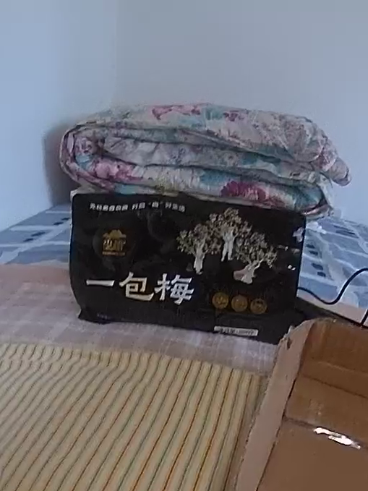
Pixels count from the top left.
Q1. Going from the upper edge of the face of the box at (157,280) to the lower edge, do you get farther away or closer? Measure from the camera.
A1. farther away

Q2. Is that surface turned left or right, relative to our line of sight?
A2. left

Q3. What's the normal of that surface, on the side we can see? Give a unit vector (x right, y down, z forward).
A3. [-0.10, 0.08, -0.99]

